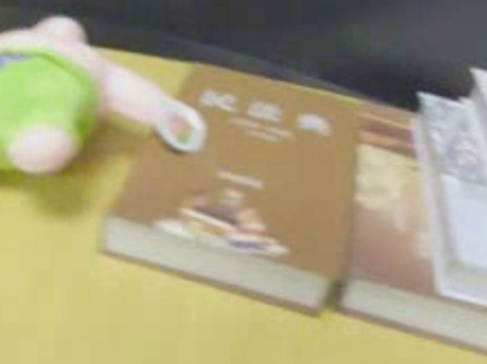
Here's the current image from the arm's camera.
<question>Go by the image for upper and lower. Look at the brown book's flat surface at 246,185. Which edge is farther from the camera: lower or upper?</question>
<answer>Upper.</answer>
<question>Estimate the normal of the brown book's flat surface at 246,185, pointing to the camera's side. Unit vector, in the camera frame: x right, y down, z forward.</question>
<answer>[0.20, -0.78, -0.59]</answer>
